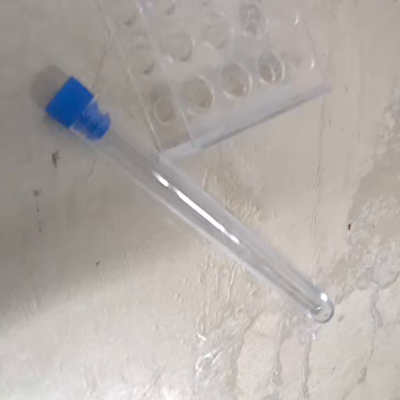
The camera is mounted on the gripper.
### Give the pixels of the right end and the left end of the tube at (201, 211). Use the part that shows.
(333, 314) and (53, 95)

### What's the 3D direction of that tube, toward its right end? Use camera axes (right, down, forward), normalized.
x=0.74, y=0.56, z=0.37

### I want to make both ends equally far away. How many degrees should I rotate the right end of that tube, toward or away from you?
Turn it 25° toward me

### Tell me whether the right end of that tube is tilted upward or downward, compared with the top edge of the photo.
Down

